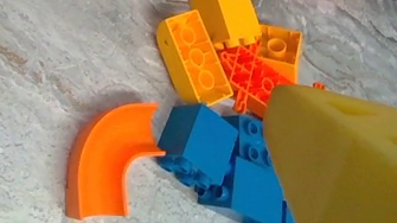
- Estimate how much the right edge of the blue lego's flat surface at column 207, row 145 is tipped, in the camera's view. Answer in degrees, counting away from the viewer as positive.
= 37
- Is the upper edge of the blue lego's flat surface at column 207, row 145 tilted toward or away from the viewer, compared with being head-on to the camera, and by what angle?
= Away from the viewer by 5 deg.
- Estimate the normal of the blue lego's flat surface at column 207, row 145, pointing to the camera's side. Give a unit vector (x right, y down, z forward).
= (0.58, -0.12, -0.80)
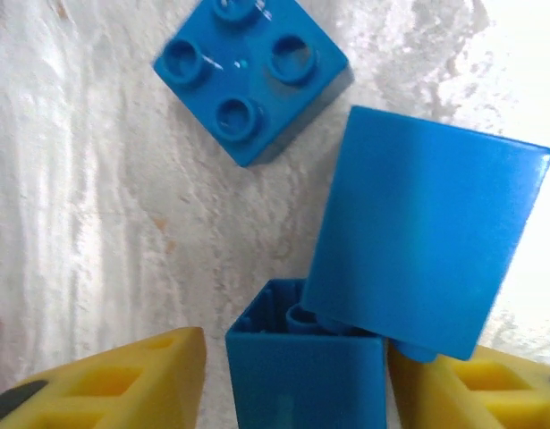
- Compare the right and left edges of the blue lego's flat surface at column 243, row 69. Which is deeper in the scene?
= The left edge.
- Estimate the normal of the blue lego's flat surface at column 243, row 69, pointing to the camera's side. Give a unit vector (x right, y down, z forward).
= (-0.27, 0.21, -0.94)
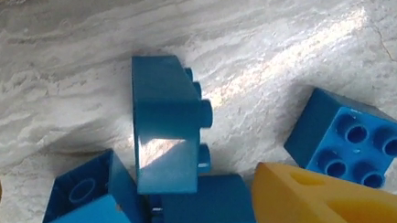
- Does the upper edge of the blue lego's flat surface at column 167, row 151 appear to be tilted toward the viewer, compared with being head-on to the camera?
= Yes.
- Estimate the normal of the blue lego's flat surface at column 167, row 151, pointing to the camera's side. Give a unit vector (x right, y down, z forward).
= (0.20, 0.39, -0.90)
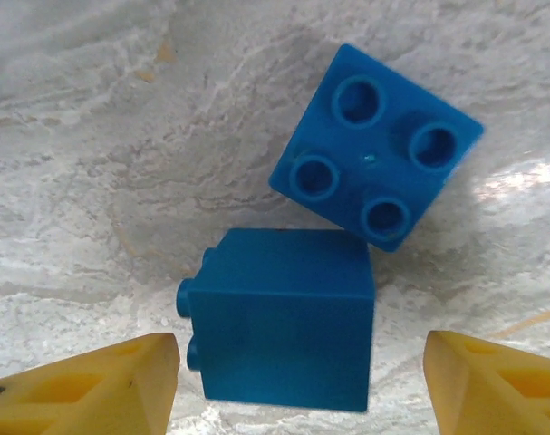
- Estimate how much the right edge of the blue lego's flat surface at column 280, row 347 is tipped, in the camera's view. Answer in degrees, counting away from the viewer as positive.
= -11
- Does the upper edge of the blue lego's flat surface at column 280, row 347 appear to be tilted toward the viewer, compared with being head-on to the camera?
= Yes.
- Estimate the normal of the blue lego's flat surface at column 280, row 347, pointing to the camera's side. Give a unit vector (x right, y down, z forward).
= (-0.16, 0.36, -0.92)
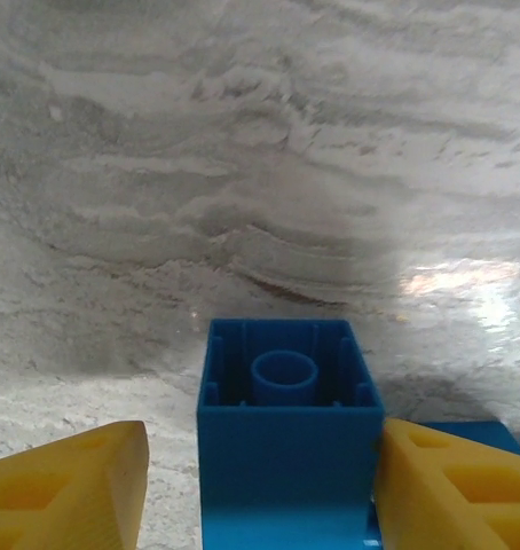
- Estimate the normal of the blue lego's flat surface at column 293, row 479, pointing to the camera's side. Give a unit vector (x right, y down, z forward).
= (0.04, 0.42, -0.91)
